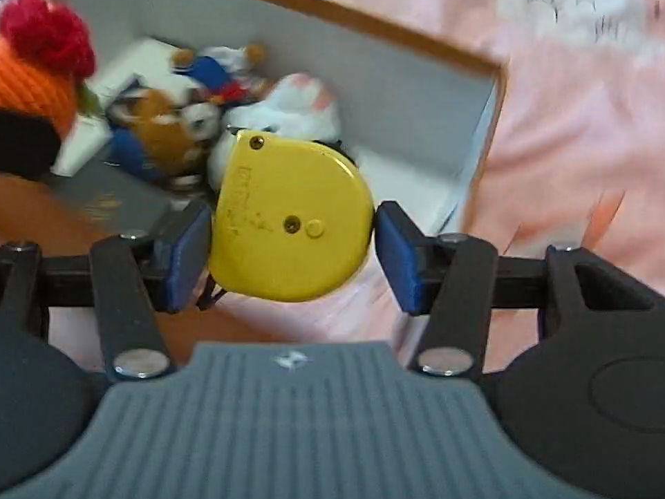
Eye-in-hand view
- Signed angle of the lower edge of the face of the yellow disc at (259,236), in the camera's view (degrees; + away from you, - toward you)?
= 1
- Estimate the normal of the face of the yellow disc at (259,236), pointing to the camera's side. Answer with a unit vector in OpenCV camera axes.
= [0.00, 0.04, -1.00]
